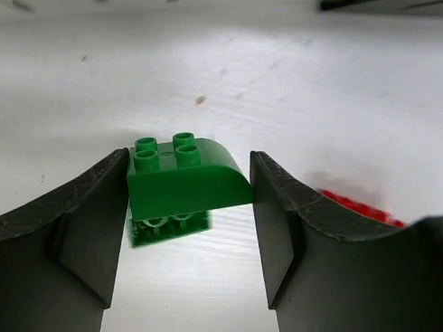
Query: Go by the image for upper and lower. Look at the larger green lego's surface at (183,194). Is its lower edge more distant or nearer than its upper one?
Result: more distant
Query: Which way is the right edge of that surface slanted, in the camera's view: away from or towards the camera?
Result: away
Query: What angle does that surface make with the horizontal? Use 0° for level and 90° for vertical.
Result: 1°
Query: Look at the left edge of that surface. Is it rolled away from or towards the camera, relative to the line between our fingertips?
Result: towards
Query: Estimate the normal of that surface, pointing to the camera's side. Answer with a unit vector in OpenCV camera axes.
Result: [0.25, 0.30, -0.92]
